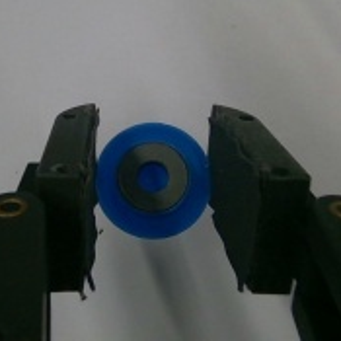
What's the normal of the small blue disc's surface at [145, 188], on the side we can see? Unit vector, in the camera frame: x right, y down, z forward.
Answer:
(-0.04, 0.00, -1.00)
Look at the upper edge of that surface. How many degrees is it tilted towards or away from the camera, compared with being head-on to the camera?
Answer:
towards by 2°
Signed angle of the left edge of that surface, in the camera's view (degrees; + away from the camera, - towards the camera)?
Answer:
6
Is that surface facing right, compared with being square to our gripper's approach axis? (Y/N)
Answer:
N
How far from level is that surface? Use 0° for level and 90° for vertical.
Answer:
17°
